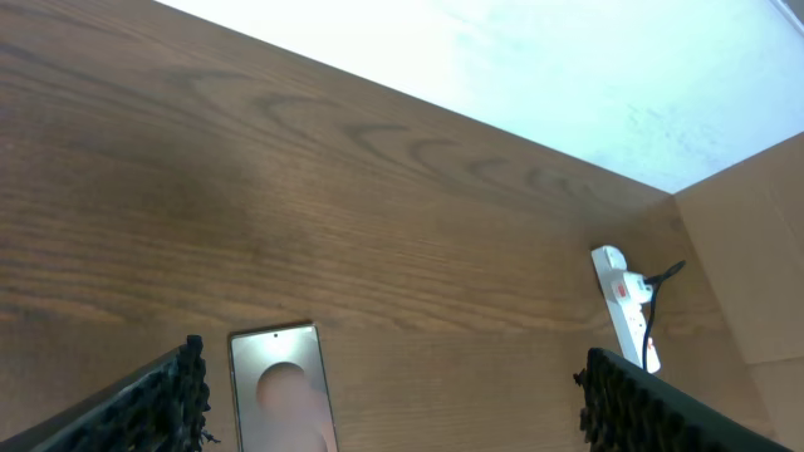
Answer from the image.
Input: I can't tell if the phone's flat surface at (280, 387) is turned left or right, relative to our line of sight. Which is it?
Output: right
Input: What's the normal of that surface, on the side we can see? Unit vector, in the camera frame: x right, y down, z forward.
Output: [0.49, -0.37, -0.79]
